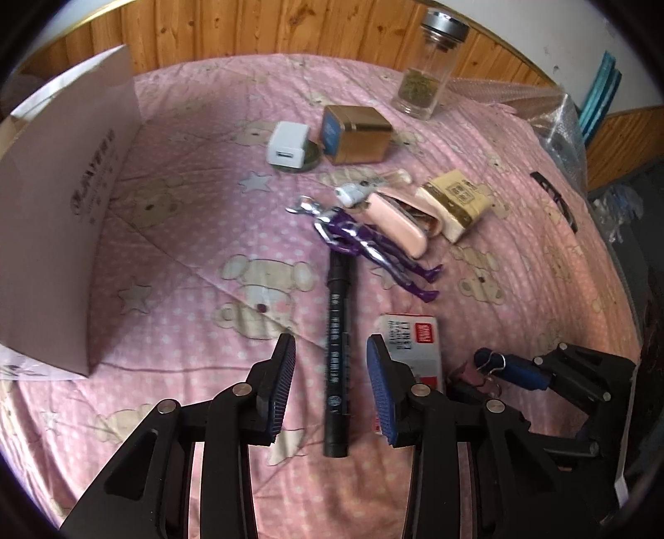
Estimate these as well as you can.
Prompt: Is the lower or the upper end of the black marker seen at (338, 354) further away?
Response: upper

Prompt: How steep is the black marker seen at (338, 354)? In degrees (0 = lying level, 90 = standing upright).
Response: 0 degrees

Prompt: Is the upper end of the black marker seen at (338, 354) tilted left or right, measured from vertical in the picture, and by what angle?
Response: 1 degree right

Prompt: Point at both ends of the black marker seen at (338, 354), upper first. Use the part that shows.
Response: (339, 249) and (335, 457)

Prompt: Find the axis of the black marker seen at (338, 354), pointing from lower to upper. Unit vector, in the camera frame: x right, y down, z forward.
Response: x=0.02, y=-0.87, z=0.49

